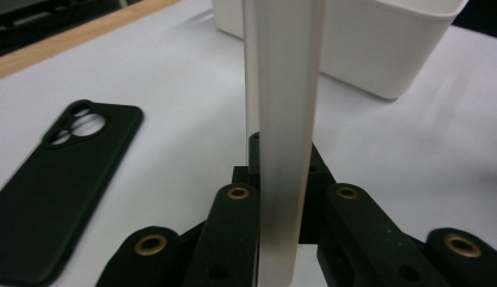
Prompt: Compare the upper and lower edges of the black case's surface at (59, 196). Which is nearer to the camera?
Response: Lower

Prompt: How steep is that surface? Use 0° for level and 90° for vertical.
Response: 1 degree

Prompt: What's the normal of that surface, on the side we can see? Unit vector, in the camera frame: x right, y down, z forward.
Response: [0.01, -0.62, -0.78]

